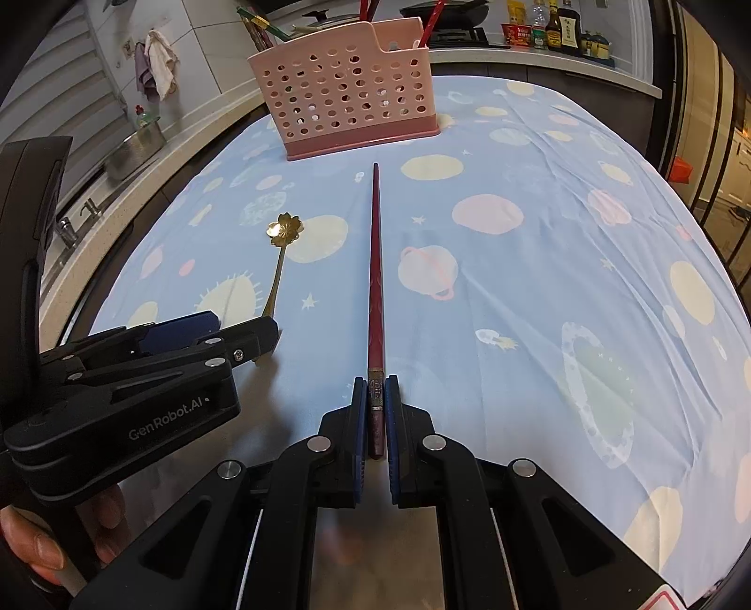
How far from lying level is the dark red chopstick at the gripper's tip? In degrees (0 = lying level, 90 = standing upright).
2°
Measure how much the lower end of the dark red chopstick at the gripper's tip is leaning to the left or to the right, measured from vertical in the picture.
0°
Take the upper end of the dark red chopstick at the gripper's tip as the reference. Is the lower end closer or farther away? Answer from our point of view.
closer
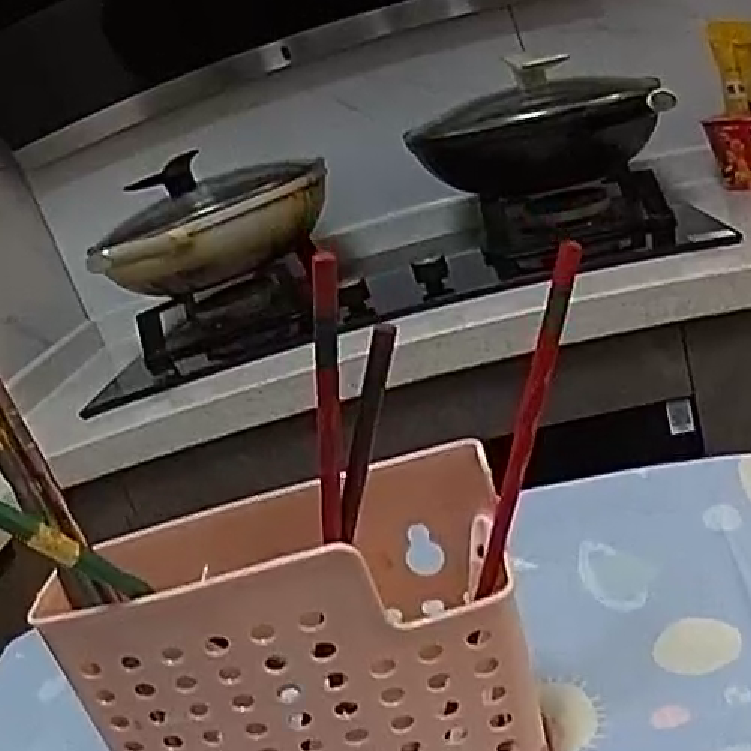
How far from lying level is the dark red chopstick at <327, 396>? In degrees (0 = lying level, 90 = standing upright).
73°
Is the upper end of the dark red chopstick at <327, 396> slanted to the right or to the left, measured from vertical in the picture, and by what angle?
2° left
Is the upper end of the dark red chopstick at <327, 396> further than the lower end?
no
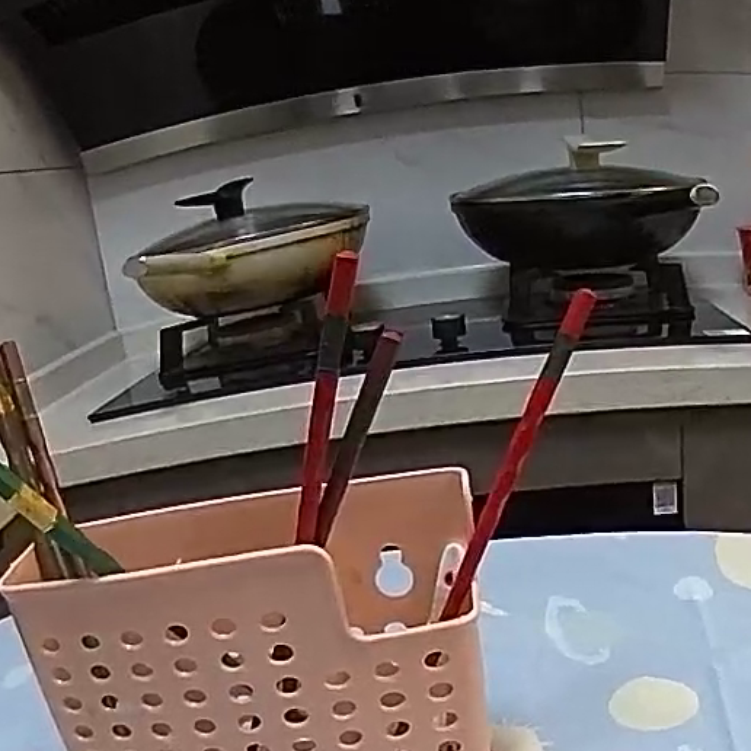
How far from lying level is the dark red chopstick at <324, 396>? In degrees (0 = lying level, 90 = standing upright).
73°
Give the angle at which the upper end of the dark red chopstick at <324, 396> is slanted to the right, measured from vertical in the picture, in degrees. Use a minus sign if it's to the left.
8
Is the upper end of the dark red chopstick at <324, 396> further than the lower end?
no
